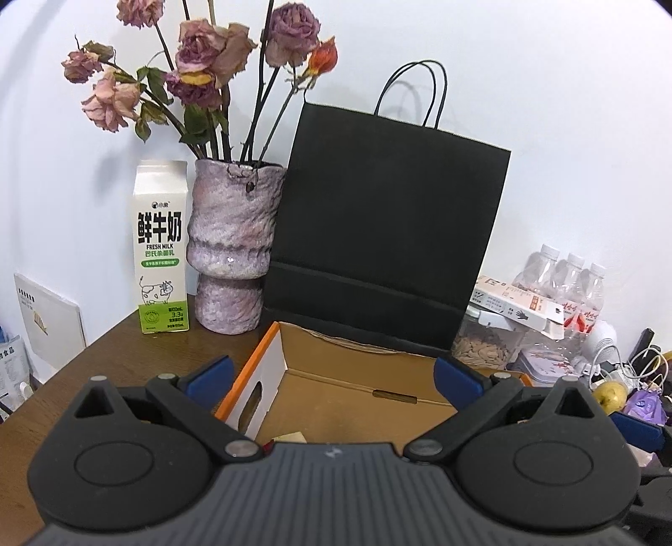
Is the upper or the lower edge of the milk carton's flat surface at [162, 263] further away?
lower
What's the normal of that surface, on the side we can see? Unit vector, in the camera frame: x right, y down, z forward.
(0.50, 0.37, -0.78)
